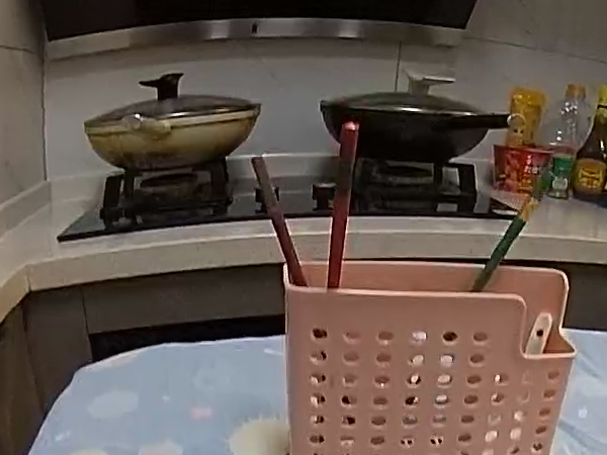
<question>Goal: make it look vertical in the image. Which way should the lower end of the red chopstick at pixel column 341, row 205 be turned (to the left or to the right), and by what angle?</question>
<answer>Turn it right by 7°.</answer>
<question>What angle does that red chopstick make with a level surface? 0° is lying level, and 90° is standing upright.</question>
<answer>70°.</answer>
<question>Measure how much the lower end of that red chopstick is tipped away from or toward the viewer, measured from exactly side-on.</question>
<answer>Away by 31°.</answer>
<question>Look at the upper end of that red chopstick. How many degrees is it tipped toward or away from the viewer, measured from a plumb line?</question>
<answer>Toward by 20°.</answer>
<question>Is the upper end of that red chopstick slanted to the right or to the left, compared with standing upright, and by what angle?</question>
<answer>Right by 3°.</answer>
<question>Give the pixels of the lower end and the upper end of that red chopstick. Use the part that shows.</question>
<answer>column 333, row 289 and column 352, row 121</answer>
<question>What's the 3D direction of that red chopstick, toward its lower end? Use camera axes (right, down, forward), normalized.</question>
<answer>x=-0.04, y=0.84, z=0.54</answer>
